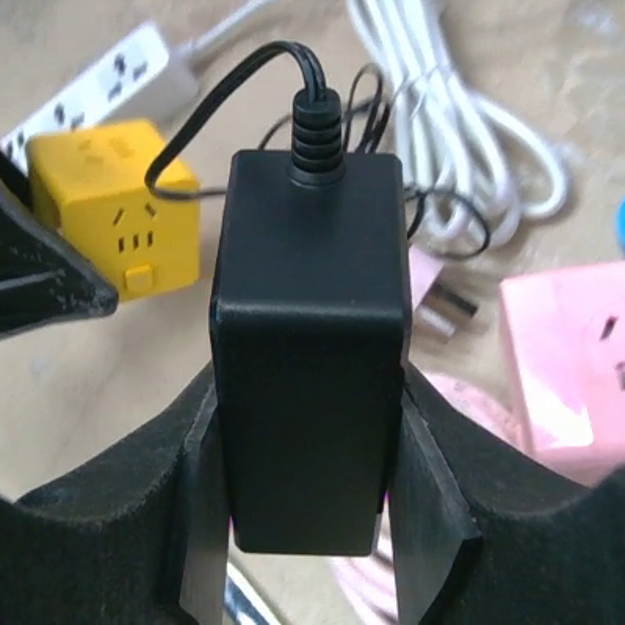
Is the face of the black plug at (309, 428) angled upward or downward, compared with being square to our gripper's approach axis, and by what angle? Up by 9 degrees.
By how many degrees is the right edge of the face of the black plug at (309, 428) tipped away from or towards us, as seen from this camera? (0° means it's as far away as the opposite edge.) Towards by 5 degrees.
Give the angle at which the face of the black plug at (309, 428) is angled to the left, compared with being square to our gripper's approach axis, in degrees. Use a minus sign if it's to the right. 3
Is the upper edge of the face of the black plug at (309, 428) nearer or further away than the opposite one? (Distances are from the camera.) Nearer.
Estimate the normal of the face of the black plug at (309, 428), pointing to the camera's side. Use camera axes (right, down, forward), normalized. [-0.05, 0.67, -0.74]
